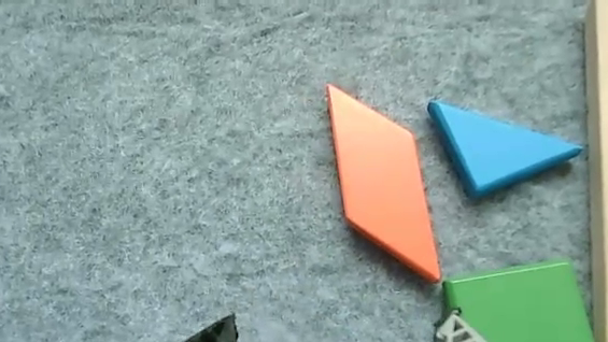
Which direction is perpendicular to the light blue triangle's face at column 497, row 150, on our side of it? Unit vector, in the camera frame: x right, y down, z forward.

[-0.10, -0.36, -0.93]

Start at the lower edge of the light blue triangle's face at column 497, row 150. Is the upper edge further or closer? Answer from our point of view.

further

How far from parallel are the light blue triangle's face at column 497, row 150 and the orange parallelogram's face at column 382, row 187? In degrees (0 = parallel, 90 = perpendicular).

1 degree

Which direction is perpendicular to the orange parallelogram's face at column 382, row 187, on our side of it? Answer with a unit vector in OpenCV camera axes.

[-0.10, -0.37, -0.92]

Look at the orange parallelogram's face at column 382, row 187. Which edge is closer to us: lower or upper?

lower

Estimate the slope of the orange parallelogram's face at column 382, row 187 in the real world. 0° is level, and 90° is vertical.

1 degree

